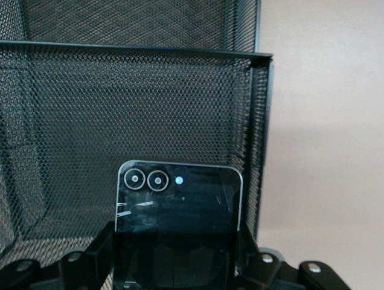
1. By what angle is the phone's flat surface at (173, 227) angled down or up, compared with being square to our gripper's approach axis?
7 degrees up
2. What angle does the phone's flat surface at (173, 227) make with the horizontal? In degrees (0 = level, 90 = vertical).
14 degrees
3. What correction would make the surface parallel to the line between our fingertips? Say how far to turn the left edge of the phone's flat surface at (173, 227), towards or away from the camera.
turn it 1 degree away from the camera
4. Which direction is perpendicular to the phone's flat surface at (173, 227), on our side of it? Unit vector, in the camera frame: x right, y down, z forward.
(0.01, -0.02, -1.00)
